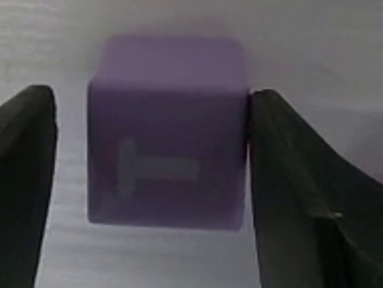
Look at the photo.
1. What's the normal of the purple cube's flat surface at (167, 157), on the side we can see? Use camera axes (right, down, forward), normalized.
[-0.01, 0.40, -0.92]
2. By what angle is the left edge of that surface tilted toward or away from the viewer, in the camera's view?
away by 3°
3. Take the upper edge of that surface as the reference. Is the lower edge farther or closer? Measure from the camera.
farther
